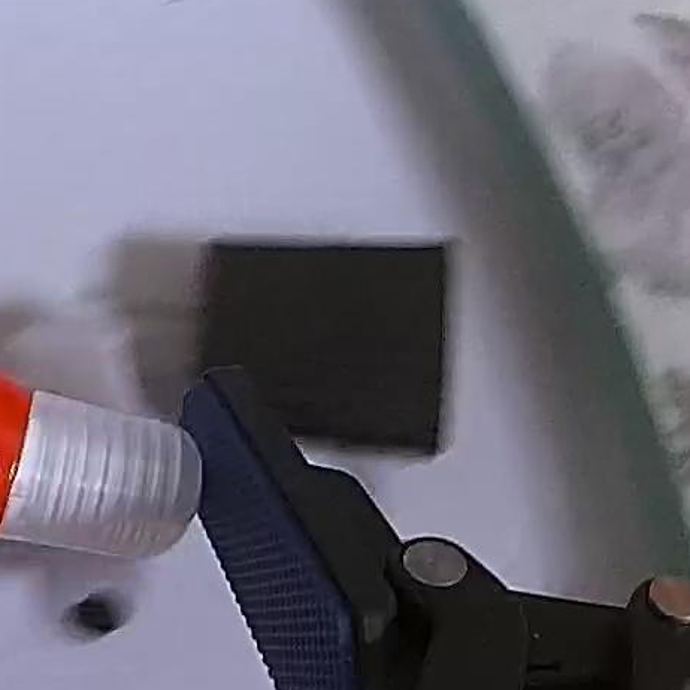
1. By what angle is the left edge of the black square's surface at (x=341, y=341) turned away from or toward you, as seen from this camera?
9 degrees toward.
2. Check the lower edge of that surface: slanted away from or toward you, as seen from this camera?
Toward.
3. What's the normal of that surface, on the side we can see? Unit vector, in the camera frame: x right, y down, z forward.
[0.16, -0.18, -0.97]
